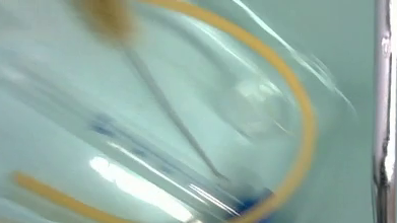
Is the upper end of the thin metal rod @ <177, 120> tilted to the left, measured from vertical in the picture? Yes.
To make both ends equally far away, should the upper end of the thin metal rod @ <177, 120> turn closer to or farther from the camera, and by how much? Turn it 2 degrees farther from the camera.
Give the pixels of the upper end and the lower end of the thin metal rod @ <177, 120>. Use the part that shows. <126, 49> and <221, 181>
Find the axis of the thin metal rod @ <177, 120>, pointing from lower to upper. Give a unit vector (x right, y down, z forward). [-0.53, -0.85, -0.04]
